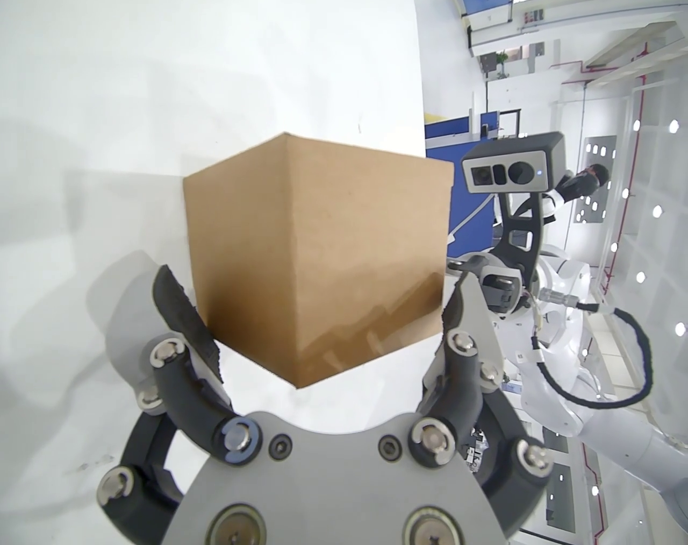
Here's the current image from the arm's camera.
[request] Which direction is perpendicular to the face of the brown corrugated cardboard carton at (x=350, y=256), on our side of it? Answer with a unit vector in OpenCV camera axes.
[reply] (0.59, 0.16, -0.79)
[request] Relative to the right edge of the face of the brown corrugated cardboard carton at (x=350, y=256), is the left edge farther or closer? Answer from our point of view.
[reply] closer
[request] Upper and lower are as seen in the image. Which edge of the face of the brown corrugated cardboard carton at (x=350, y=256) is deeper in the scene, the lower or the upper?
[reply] lower
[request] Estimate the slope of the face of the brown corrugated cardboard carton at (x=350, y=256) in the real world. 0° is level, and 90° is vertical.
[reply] 23 degrees
